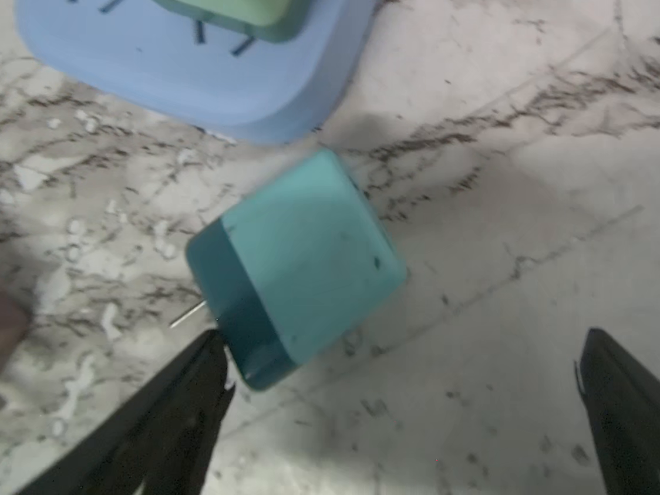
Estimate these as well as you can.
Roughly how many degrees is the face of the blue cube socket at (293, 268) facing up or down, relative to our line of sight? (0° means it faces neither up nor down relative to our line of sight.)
Down by 4 degrees.
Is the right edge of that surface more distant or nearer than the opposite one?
Nearer.
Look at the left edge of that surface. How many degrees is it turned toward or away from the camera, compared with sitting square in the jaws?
Away by 1 degree.
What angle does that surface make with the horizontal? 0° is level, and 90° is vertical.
4 degrees.
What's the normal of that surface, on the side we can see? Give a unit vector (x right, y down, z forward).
x=-0.20, y=0.03, z=-0.98
